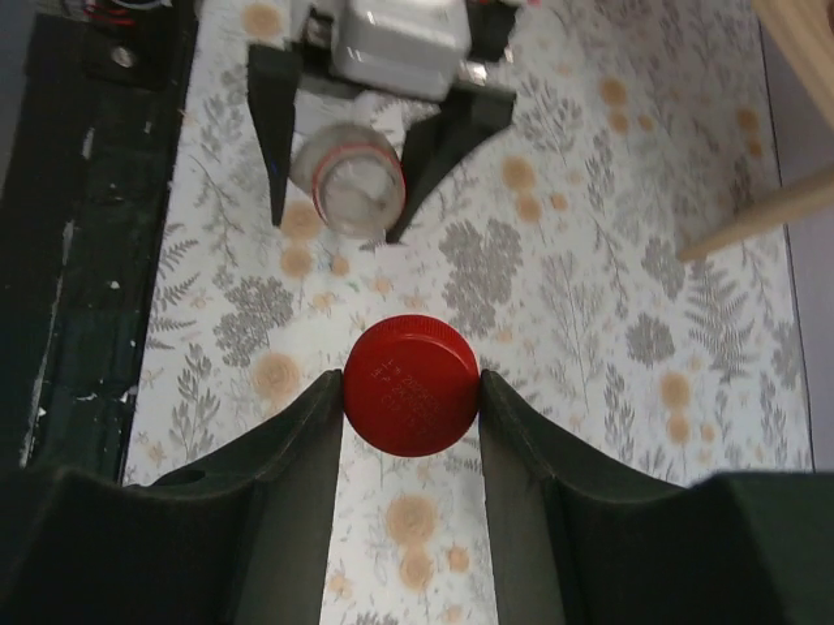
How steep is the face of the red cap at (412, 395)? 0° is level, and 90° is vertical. 33°
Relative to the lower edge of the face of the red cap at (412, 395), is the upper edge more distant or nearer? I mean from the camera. nearer
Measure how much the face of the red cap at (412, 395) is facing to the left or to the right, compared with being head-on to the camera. 1° left
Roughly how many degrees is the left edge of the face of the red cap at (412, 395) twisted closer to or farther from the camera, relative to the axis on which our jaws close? 0°
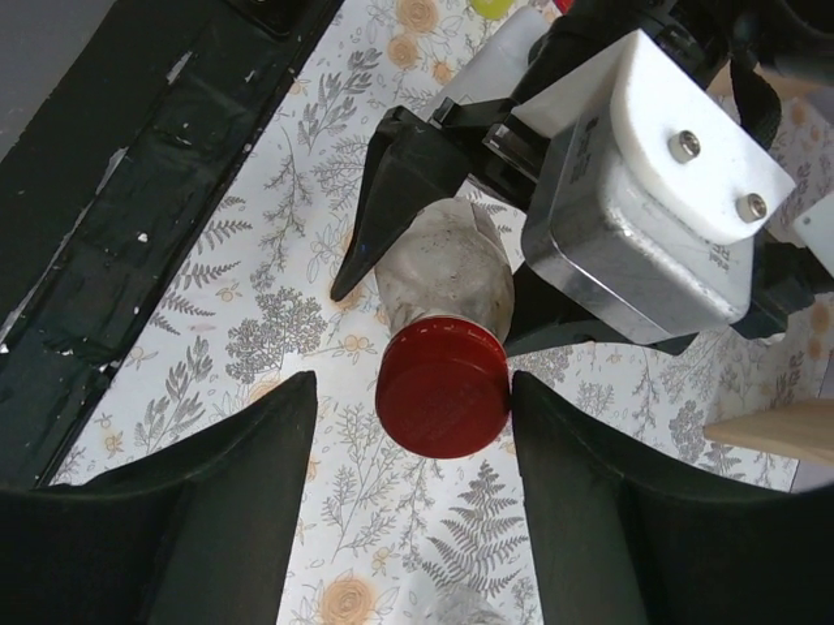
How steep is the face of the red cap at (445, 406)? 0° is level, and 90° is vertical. 33°
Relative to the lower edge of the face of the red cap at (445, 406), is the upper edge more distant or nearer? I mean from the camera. nearer
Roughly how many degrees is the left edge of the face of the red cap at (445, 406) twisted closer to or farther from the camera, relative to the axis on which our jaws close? 0°
